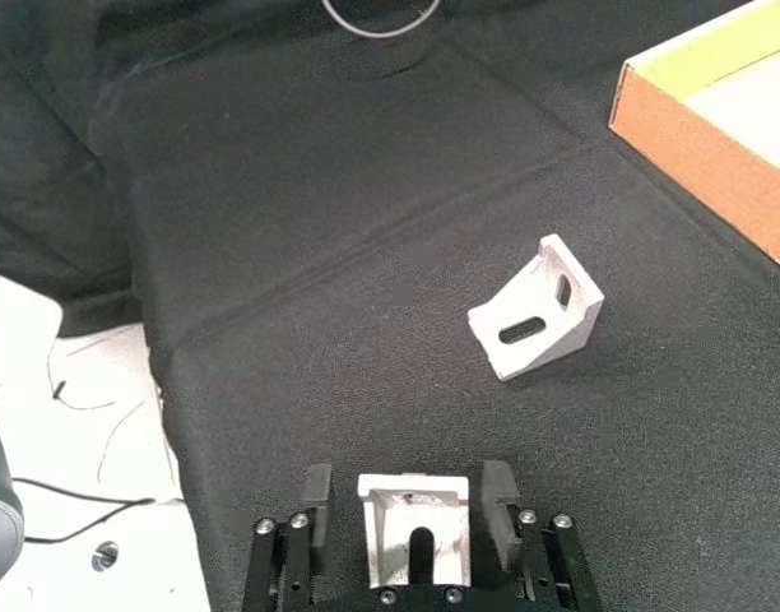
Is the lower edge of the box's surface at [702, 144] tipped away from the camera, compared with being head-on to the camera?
yes

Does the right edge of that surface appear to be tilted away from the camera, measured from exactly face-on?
no

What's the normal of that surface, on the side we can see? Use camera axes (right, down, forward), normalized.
[-0.89, 0.44, -0.12]

